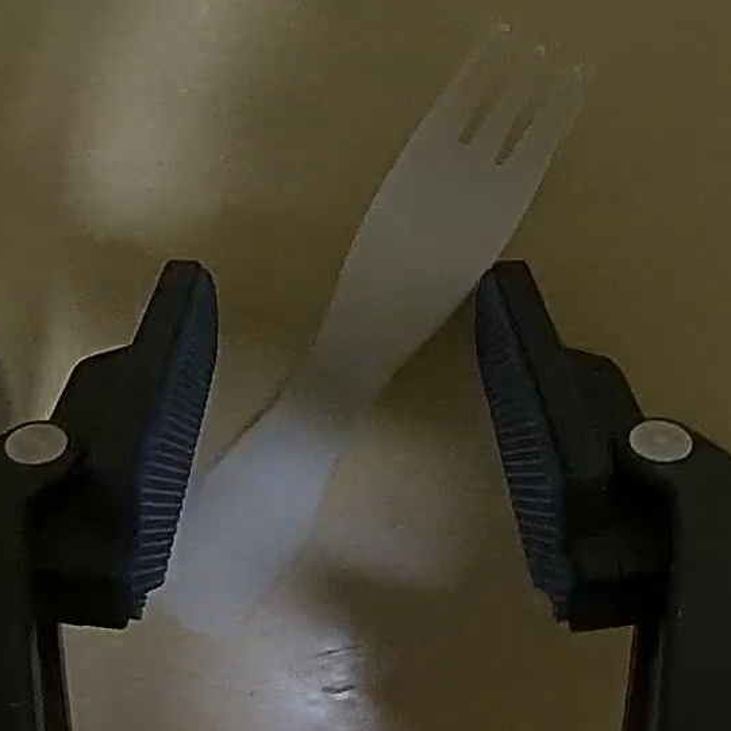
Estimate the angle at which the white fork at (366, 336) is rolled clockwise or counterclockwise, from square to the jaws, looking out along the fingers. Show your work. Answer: Ends: upper (536, 39); lower (182, 621)
Axis, lower to upper (right, down, forward): (0.51, -0.85, -0.12)
Fingers: (-0.03, -0.57, 0.82)
Result: Clockwise by 33°
